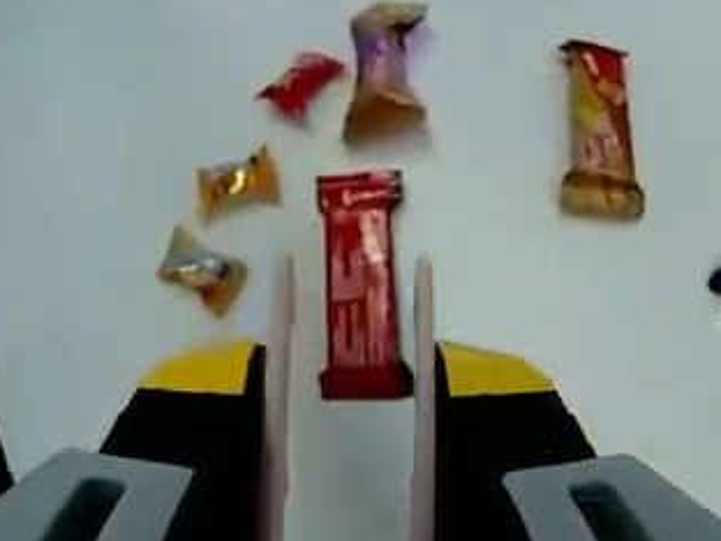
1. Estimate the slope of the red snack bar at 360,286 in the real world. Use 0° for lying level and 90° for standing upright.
0°
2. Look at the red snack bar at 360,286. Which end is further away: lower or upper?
upper
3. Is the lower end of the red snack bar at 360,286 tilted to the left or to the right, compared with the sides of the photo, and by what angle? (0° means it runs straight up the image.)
right by 3°
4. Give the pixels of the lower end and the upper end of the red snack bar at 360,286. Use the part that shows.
366,399 and 354,172
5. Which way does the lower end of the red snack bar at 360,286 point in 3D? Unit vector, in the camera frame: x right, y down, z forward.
(0.05, 0.97, -0.25)
